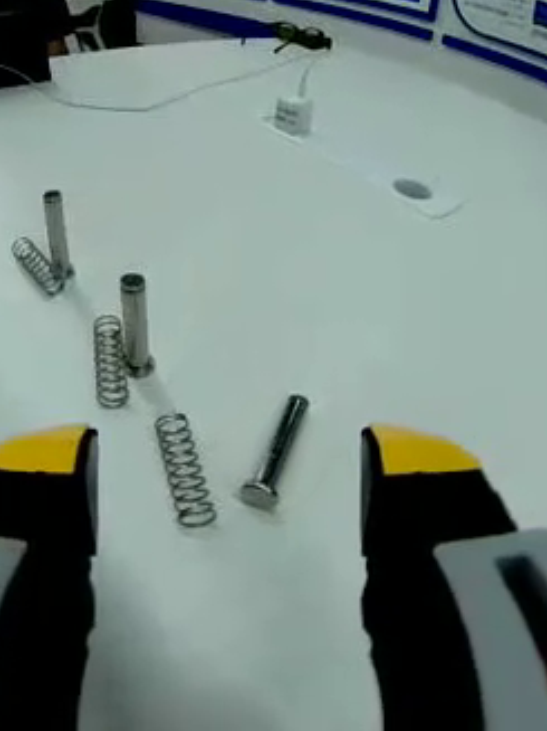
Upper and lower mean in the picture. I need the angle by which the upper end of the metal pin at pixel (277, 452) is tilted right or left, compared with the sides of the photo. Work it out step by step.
Ends: upper (299, 395); lower (254, 507)
Result: 22° right.

